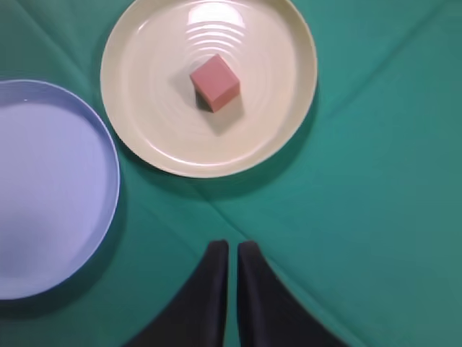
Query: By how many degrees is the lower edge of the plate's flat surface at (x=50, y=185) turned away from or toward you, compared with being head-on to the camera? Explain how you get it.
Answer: Normal (right, down, forward): [-0.08, -0.11, -0.99]
Result: Toward by 6 degrees
